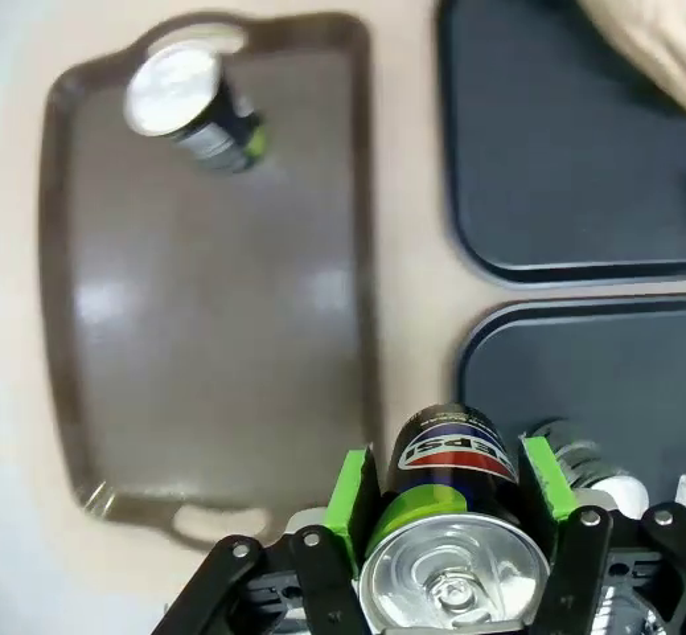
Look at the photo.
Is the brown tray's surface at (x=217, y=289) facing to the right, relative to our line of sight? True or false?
false
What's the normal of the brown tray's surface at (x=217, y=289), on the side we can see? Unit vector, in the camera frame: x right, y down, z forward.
(-0.10, 0.11, -0.99)
